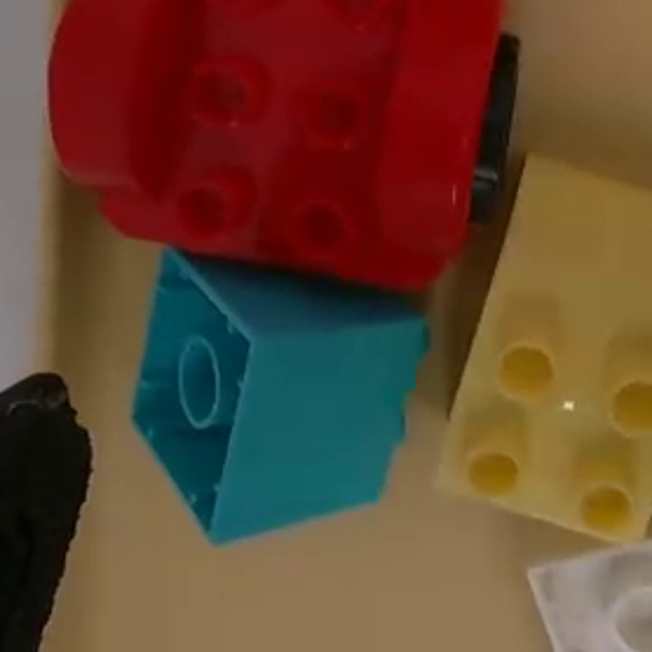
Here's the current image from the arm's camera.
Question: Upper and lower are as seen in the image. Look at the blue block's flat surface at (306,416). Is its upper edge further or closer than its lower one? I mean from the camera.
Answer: Closer

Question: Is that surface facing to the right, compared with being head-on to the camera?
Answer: Yep

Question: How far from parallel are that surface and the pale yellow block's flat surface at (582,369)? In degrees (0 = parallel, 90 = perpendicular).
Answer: 41 degrees

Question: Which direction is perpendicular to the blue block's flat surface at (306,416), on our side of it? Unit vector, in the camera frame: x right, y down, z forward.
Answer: (0.42, 0.49, -0.76)

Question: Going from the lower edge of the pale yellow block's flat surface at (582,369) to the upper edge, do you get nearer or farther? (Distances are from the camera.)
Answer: Nearer

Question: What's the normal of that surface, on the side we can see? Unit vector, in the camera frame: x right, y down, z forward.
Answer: (-0.26, 0.40, -0.88)

